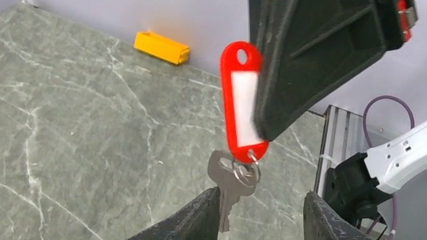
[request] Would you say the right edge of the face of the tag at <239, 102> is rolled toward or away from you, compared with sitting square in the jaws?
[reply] Away from me
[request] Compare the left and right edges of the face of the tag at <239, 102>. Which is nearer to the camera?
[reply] The left edge
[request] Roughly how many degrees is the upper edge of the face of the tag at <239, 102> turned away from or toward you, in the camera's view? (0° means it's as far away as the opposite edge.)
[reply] 6° away from me
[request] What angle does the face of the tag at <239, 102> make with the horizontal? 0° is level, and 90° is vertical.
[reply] 44°
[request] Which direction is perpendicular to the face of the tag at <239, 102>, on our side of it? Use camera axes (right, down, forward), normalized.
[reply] [0.59, -0.05, -0.81]
